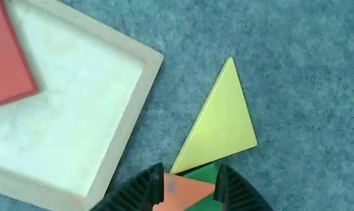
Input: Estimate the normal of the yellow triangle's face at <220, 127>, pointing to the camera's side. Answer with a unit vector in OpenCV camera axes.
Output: (0.21, -0.13, -0.97)
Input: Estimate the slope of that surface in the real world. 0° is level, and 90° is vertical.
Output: 1 deg.
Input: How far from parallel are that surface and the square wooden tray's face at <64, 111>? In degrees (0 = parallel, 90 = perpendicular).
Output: 1 deg.
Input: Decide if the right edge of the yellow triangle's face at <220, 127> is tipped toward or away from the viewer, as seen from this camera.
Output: Away from the viewer.
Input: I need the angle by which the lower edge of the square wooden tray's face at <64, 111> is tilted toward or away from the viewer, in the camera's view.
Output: 6 deg toward the viewer.
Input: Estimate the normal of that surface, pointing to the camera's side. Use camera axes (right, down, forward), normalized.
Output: (0.22, -0.12, -0.97)
